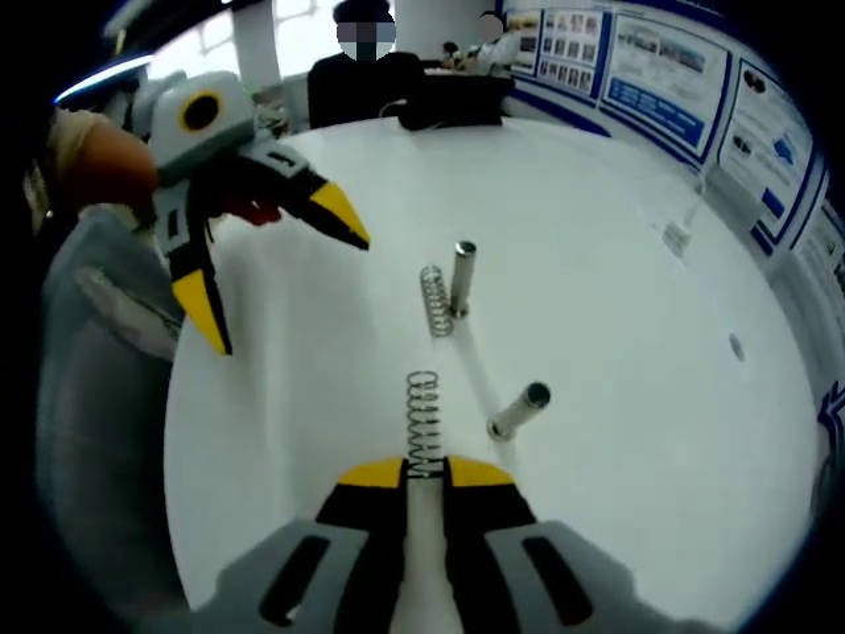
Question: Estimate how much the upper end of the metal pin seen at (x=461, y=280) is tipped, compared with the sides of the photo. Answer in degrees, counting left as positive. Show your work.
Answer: Ends: upper (x=467, y=241); lower (x=456, y=318)
Result: -8

